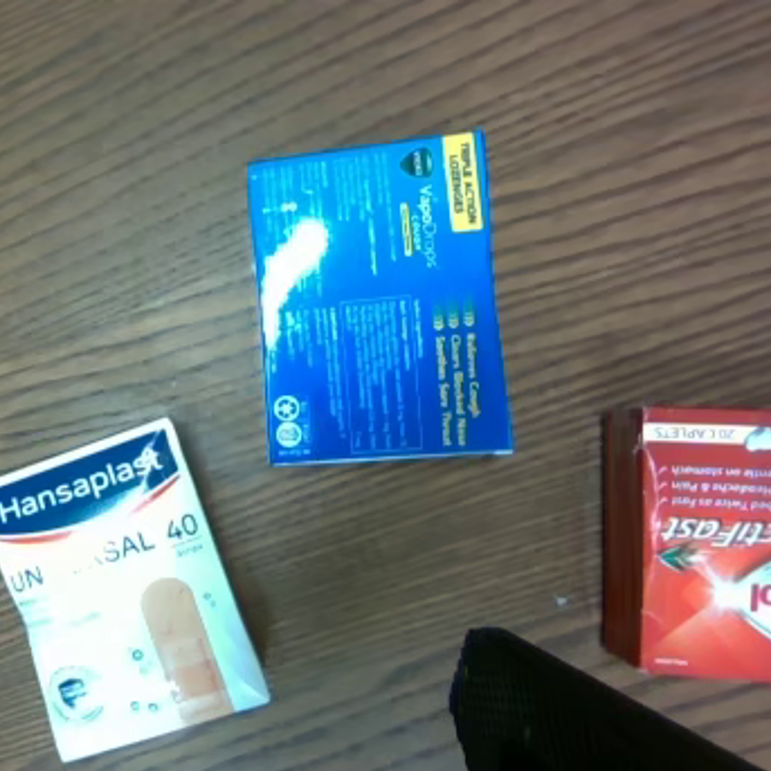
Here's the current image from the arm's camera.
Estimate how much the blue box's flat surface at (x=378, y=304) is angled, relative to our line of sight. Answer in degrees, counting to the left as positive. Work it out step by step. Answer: Normal (right, down, forward): [0.16, -0.04, -0.99]
Result: -8
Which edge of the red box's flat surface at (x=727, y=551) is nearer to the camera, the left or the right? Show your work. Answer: Normal (right, down, forward): [0.14, -0.03, -0.99]
Result: the left edge
